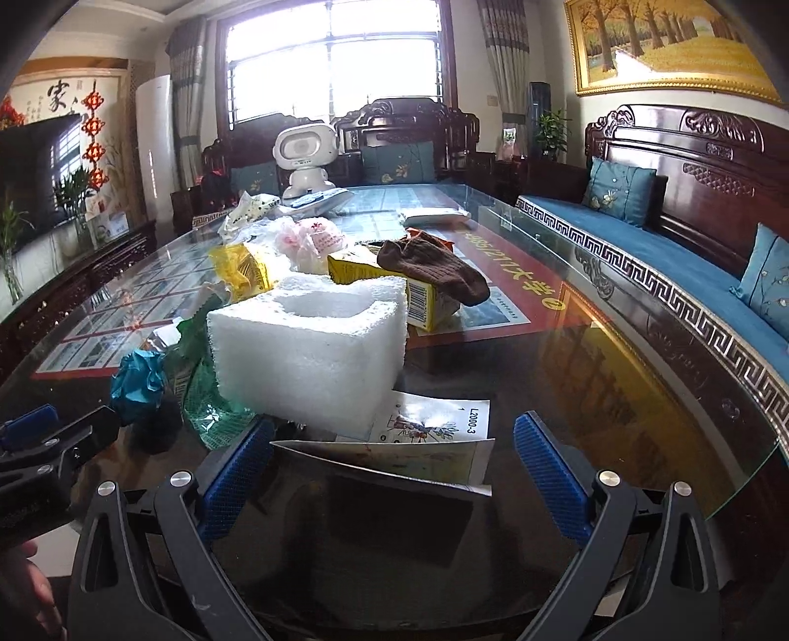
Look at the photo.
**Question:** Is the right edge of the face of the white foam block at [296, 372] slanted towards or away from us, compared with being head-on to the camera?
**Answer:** towards

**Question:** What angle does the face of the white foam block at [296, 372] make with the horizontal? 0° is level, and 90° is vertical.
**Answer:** 71°

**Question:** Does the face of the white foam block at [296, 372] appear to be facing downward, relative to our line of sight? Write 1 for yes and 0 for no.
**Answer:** 1

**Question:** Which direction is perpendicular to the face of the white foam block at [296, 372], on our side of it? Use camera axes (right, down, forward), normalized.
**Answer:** x=-0.19, y=0.21, z=-0.96

